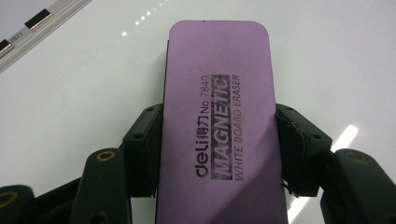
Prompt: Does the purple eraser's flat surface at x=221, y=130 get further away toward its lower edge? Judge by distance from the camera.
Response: No.

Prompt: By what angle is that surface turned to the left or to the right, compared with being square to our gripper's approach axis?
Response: Right by 1°.

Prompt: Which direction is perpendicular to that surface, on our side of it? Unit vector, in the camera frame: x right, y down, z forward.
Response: x=0.01, y=-0.30, z=-0.96

